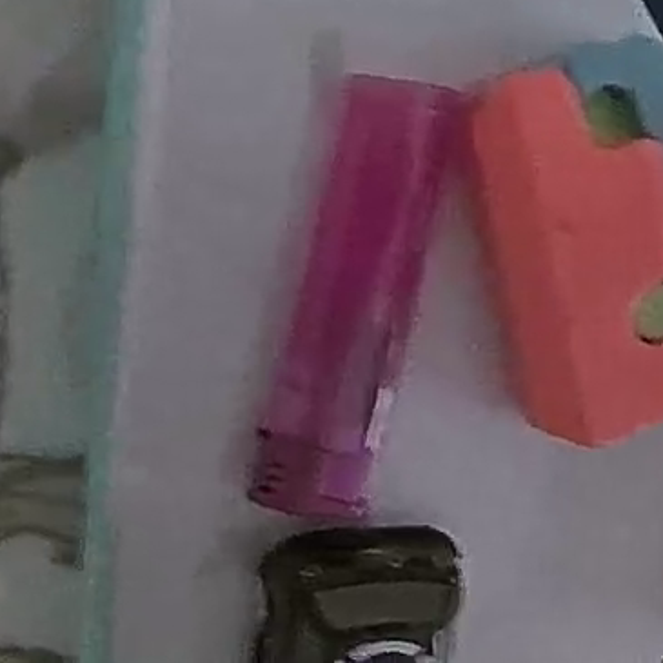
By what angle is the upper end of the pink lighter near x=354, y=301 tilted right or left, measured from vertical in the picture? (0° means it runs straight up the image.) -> Right by 14 degrees
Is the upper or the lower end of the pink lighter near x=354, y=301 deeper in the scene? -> Lower
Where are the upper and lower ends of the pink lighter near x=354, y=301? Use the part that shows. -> x=405, y=79 and x=294, y=517
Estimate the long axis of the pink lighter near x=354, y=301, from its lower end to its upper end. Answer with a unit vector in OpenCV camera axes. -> x=0.21, y=-0.96, z=-0.17
